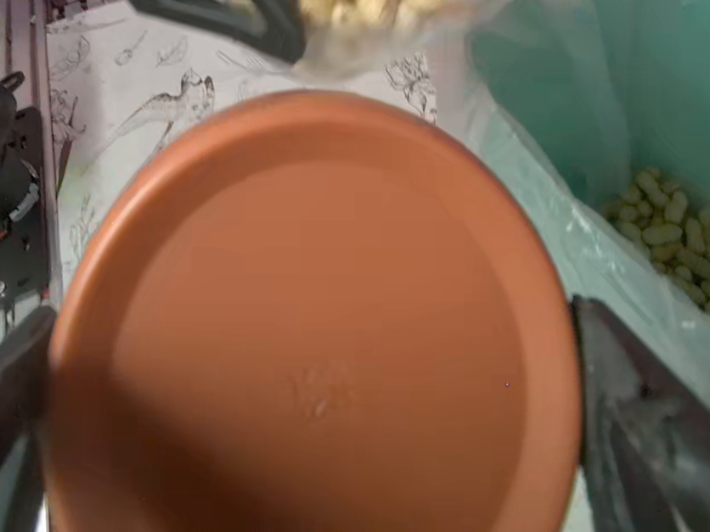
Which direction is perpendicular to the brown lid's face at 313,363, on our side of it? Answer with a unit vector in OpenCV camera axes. (0.11, 0.21, -0.97)
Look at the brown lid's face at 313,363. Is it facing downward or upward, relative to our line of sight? down
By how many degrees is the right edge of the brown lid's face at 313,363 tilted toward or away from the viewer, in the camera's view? away by 3°
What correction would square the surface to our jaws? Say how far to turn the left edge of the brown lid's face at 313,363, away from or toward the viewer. turn it away from the viewer by 3°
